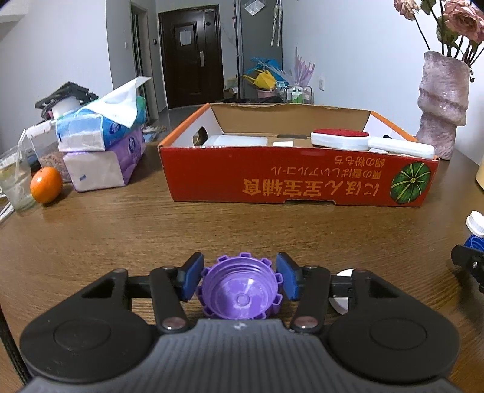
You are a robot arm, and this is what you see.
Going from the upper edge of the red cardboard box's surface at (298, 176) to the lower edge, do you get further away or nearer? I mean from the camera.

Further away

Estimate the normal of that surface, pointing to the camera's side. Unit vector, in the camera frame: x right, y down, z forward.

x=-0.10, y=0.61, z=-0.79

